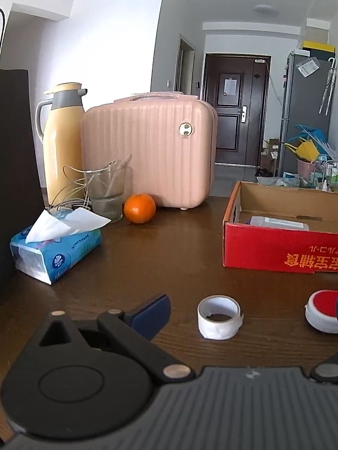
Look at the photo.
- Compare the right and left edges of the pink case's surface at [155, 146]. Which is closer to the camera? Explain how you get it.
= Normal (right, down, forward): (-0.26, 0.42, -0.87)
Result: the right edge
